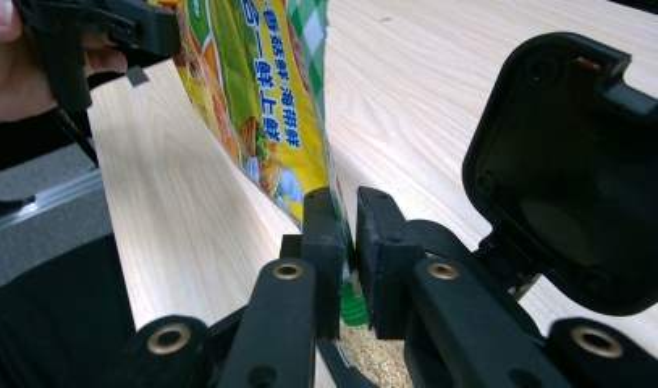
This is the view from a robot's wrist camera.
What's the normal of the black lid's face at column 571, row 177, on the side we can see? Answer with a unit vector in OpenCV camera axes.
[-0.89, 0.32, -0.32]
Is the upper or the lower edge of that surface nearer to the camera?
Upper.
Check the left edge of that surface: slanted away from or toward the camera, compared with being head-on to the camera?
Away.
